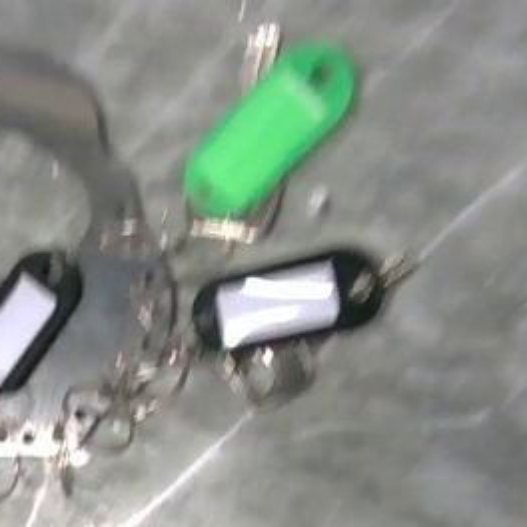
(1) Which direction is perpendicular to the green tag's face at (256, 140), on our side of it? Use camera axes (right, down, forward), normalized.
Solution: x=-0.24, y=-0.12, z=-0.96
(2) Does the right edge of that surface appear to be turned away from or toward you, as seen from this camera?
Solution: Toward
